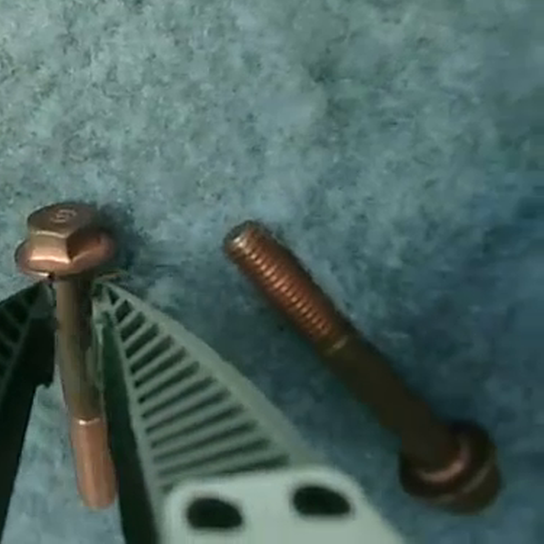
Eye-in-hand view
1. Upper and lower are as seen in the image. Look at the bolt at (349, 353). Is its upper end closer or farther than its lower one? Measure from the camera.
Closer
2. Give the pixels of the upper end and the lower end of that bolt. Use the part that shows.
(236, 226) and (484, 507)
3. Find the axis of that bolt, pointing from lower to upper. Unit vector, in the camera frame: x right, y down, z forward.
[-0.61, -0.72, -0.33]
